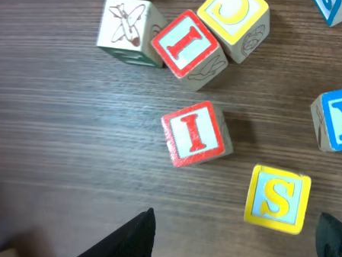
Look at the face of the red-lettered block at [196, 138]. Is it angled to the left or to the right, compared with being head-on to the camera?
left
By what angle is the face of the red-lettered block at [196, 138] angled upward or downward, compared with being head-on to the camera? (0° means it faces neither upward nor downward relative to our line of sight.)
5 degrees up
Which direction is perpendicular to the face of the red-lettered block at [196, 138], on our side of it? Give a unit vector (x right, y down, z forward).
x=-0.41, y=-0.11, z=-0.91
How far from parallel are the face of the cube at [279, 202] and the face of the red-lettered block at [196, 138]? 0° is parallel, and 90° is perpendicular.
4 degrees
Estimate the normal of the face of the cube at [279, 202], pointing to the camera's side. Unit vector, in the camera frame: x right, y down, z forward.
x=-0.34, y=-0.08, z=-0.94
